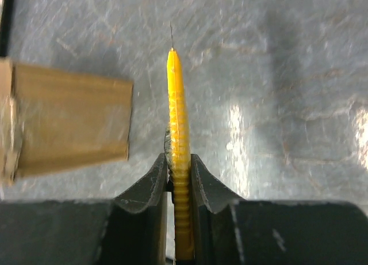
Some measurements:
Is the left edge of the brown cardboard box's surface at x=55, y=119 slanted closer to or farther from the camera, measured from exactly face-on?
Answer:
closer
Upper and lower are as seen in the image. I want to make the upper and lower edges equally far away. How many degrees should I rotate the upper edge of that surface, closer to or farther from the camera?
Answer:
turn it farther from the camera by 6 deg
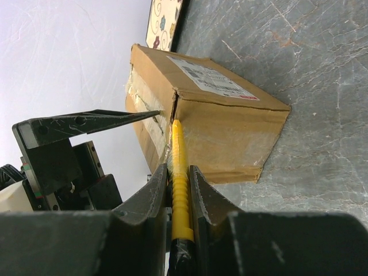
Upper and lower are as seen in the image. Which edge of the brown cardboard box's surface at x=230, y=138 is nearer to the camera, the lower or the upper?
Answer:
upper
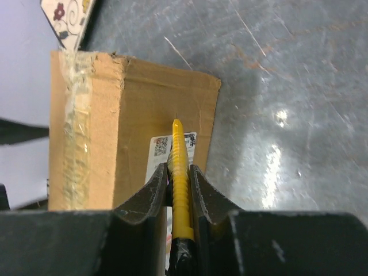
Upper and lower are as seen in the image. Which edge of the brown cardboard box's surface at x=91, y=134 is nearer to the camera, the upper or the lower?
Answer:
upper
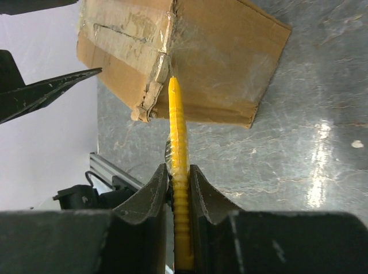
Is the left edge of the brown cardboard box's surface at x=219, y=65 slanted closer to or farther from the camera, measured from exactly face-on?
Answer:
closer
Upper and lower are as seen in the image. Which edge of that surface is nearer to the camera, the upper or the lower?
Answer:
upper
